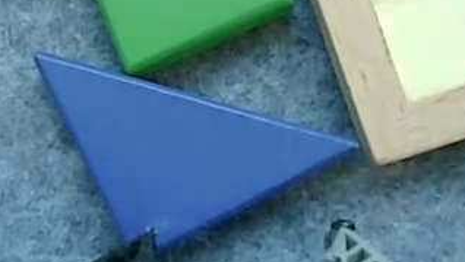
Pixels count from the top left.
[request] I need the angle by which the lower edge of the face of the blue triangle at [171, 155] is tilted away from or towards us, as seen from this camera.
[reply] Towards us by 4°.
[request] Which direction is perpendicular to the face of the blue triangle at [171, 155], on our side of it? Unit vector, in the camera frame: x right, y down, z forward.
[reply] [-0.03, -0.11, -0.99]
